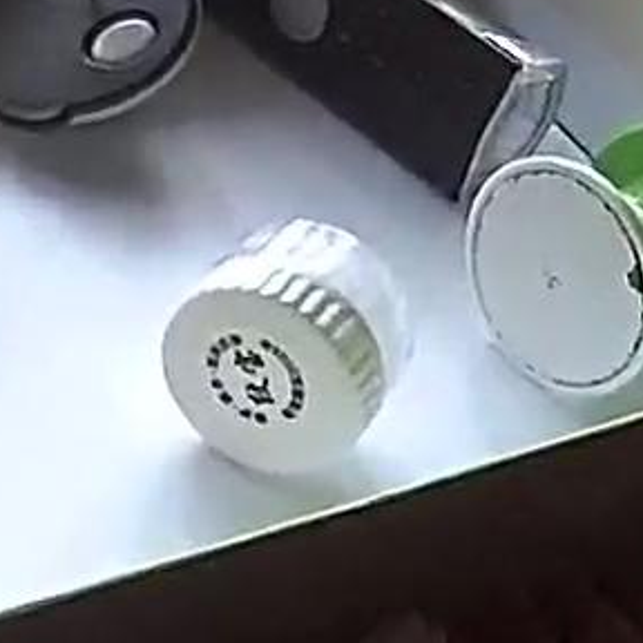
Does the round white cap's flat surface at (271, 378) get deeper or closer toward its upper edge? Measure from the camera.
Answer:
Closer.
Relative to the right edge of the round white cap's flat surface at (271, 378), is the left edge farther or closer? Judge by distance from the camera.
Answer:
Farther.
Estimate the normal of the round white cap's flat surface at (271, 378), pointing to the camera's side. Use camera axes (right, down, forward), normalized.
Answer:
(-0.41, 0.48, -0.78)
